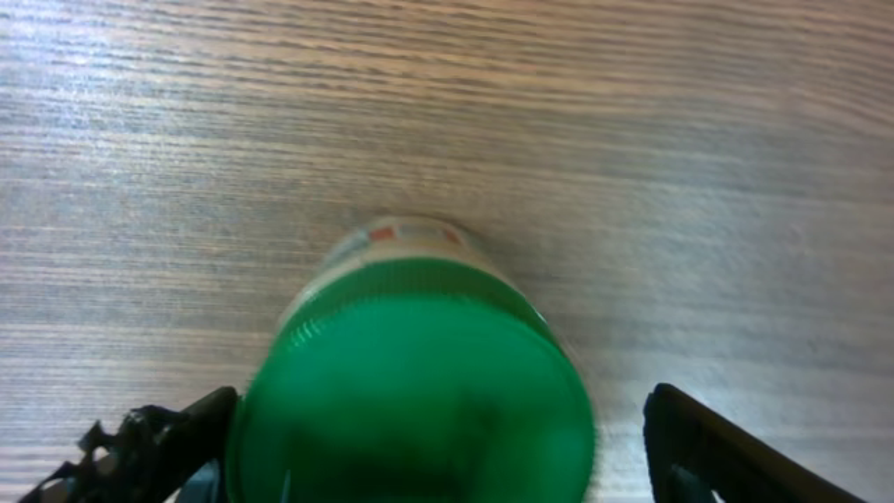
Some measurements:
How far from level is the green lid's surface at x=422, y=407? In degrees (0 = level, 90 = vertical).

2°

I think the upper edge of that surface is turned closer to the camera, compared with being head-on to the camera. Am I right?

Yes

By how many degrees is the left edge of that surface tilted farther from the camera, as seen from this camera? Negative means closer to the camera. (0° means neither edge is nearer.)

-3

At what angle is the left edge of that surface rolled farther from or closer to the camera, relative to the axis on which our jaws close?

Closer by 6°

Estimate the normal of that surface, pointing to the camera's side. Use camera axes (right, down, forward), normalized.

[0.10, 0.24, -0.96]

